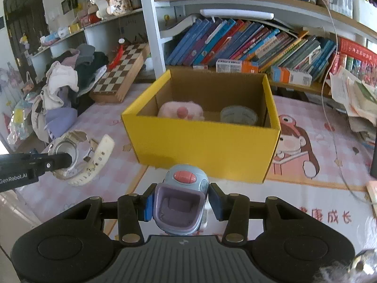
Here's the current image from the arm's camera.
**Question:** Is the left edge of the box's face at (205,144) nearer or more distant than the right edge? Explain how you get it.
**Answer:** Normal (right, down, forward): x=-0.27, y=0.66, z=-0.70
Result: More distant.

